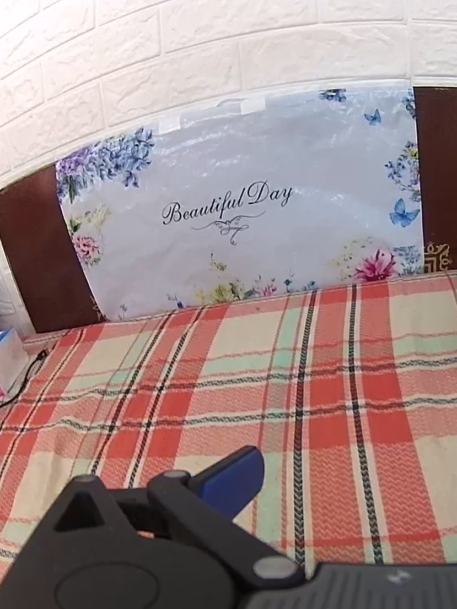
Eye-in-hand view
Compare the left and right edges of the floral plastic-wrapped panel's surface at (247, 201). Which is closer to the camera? right
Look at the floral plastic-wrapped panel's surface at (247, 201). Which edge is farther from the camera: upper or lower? lower
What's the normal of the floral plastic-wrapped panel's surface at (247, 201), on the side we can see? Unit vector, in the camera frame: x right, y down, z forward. [-0.21, 0.47, -0.86]
